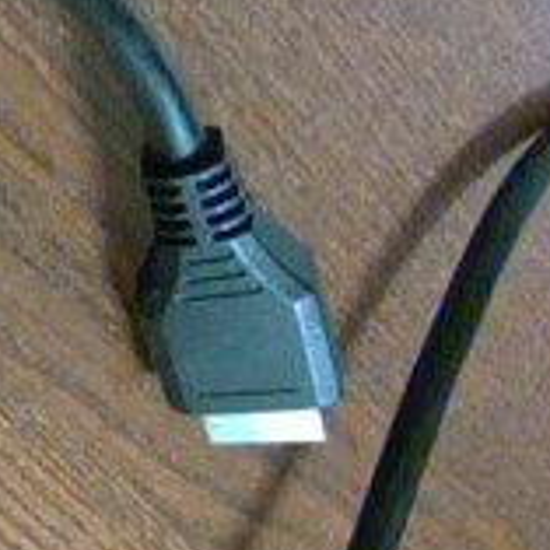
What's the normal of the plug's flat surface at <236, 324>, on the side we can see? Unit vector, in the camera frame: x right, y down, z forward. x=0.22, y=0.54, z=-0.81
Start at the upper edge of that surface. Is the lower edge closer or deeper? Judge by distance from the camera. Deeper.
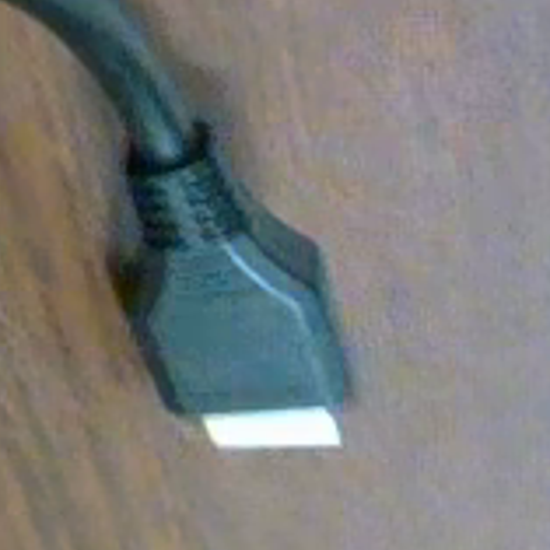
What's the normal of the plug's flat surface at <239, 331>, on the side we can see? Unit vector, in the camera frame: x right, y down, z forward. x=0.30, y=0.59, z=-0.75
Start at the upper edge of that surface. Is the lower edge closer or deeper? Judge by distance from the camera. Deeper.
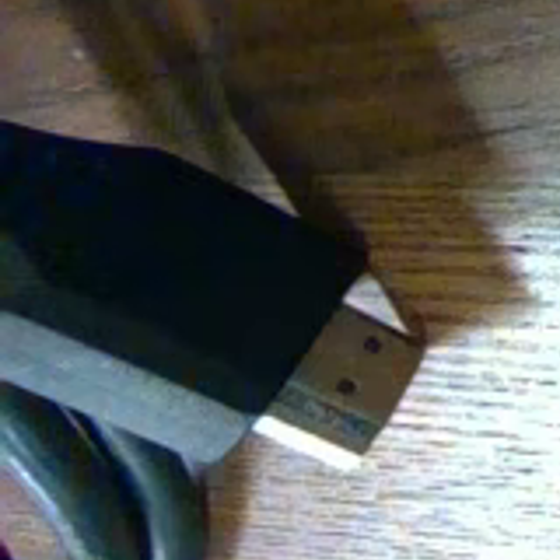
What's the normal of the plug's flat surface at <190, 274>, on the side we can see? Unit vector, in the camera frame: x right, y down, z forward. x=0.26, y=-0.33, z=-0.91
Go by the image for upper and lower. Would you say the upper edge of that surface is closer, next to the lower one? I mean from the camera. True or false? False.
